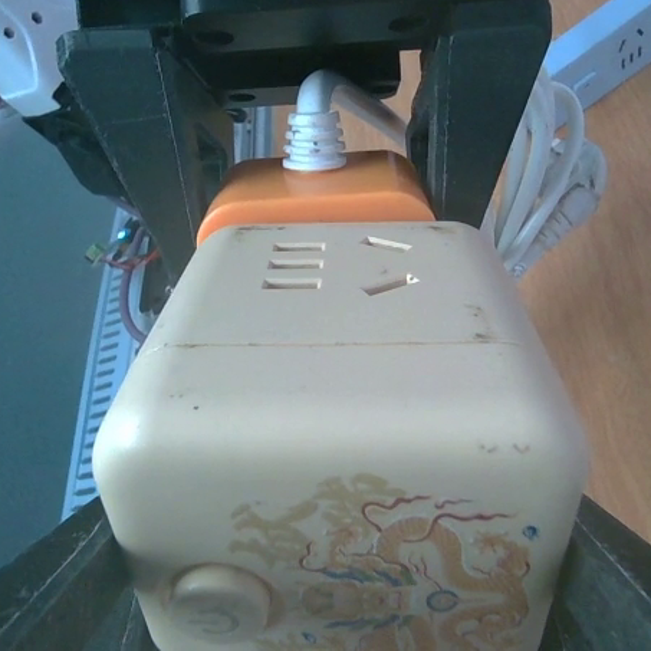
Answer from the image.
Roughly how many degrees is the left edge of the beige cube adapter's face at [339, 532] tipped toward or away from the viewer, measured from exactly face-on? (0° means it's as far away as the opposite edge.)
Away from the viewer by 1°.
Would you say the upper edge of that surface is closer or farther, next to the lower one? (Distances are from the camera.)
Closer.
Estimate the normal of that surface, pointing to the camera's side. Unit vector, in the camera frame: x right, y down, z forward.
[-0.04, 0.47, -0.88]
